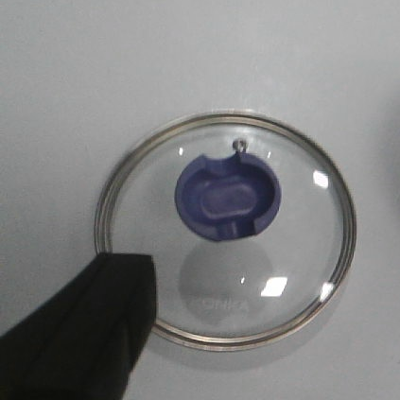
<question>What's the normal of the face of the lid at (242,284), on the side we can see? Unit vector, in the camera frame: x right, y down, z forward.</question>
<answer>[-0.08, -0.34, -0.94]</answer>
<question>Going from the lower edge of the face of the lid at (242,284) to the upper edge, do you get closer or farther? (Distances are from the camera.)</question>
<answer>Farther</answer>
